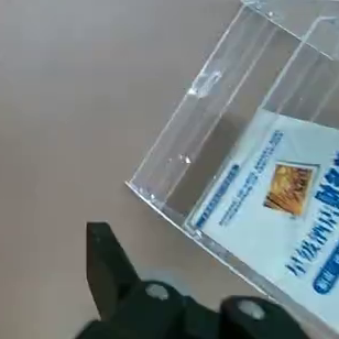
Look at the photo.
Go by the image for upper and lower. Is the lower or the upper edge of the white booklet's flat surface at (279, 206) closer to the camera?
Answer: Lower.
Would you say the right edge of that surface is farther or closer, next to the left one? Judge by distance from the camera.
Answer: Closer.
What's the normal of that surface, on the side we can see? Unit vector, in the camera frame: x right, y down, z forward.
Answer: [-0.66, -0.38, -0.65]
